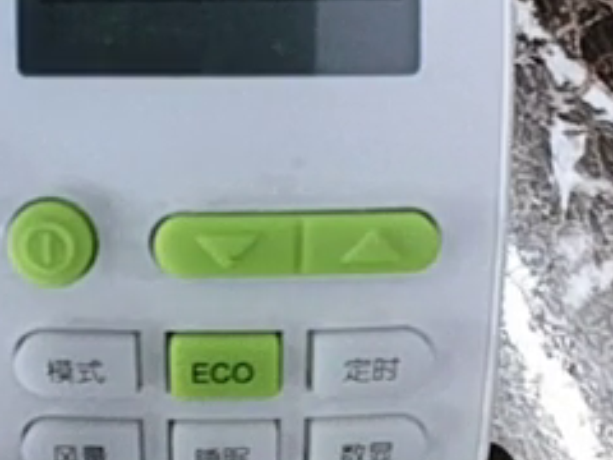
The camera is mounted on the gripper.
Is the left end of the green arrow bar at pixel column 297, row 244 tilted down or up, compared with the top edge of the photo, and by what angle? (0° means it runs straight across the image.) down by 1 degree
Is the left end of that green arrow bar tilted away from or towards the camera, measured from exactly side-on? towards
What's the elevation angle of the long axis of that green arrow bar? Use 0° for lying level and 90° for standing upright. 45 degrees
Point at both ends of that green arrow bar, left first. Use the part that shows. column 154, row 246 and column 440, row 240
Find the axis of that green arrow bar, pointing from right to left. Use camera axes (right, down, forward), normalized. [-0.99, 0.02, -0.16]
